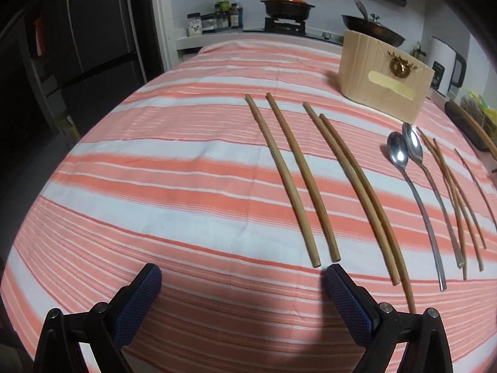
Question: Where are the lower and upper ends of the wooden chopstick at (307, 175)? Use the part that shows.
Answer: (337, 261) and (266, 93)

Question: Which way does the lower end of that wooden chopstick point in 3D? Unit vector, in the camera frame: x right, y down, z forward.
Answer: (0.12, 0.75, -0.64)

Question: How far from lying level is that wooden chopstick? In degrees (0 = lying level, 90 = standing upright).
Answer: 0 degrees

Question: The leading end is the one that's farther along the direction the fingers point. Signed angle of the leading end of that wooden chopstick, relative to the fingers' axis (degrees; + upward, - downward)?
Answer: 41

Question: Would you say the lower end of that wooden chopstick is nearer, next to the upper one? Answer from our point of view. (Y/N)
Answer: Y

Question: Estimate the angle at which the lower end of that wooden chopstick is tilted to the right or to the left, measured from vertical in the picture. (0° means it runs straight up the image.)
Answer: 23 degrees to the right

